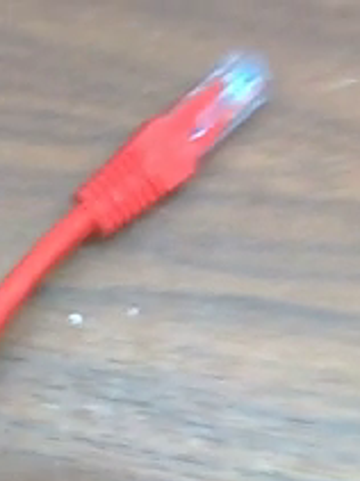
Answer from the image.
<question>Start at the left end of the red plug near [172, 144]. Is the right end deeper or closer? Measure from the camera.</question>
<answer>Deeper.</answer>
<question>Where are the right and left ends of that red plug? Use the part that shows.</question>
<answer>[266, 64] and [88, 217]</answer>
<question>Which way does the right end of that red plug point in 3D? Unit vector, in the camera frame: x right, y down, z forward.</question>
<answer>x=0.70, y=-0.59, z=0.41</answer>
